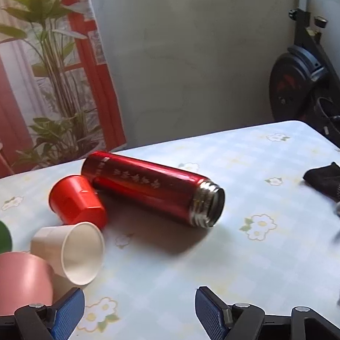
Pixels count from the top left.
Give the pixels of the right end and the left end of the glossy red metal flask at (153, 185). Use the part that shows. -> (221, 212) and (84, 161)
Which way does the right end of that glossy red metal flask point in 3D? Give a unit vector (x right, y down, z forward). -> (0.81, 0.26, -0.53)
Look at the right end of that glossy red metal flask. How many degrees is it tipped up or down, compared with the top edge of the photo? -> 20° down.
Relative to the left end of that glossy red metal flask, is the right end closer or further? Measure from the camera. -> Closer.
